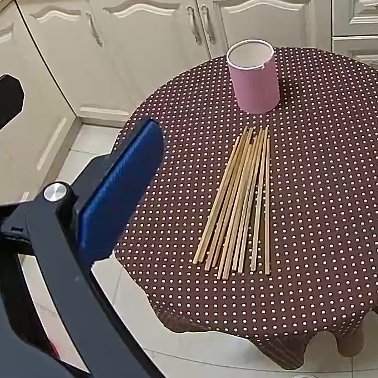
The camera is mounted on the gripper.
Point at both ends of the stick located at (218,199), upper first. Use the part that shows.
(241,134) and (196,264)
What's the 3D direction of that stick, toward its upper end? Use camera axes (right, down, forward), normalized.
[0.36, -0.85, 0.38]
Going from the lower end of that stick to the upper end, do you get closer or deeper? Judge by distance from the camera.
deeper
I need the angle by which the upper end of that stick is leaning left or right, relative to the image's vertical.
19 degrees right
